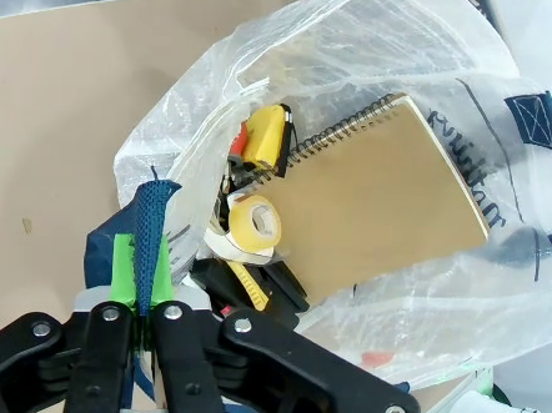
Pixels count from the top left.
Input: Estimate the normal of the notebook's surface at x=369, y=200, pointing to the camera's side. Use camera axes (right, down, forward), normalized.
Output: x=-0.44, y=0.62, z=-0.65
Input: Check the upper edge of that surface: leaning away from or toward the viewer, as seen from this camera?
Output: toward
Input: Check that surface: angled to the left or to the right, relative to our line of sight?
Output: left
